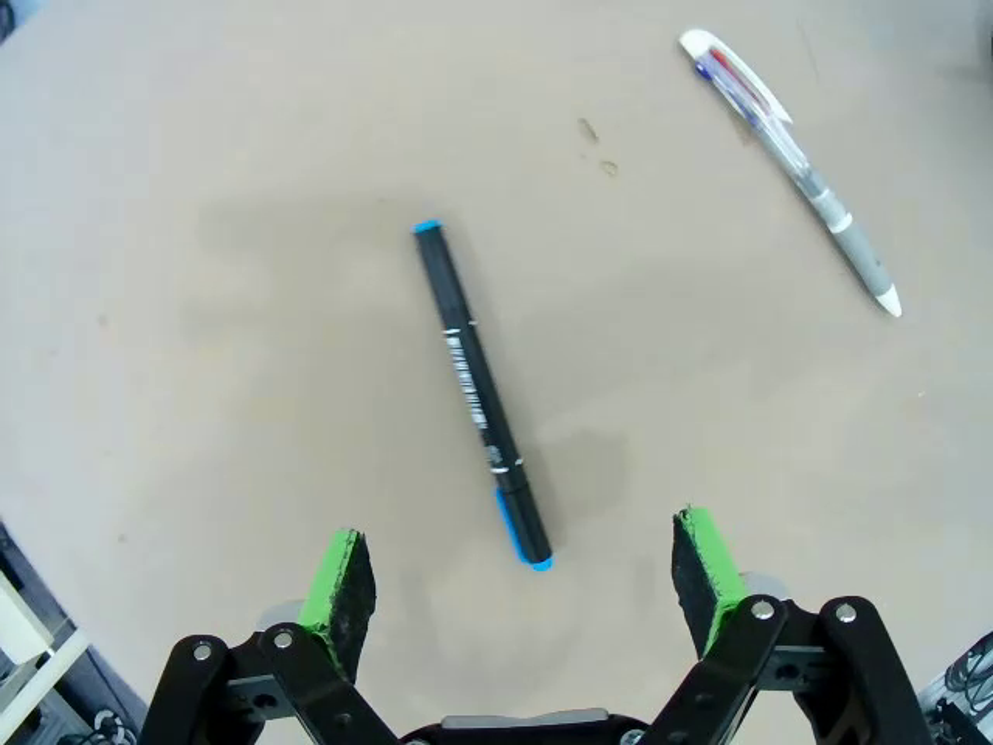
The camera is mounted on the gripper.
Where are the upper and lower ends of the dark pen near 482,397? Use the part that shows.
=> 423,222 and 541,571
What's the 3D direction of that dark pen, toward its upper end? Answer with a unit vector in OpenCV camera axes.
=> (-0.30, -0.92, -0.24)
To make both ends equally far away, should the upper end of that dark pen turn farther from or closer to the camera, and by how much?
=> Turn it 17° farther from the camera.
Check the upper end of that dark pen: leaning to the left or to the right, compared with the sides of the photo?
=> Left.
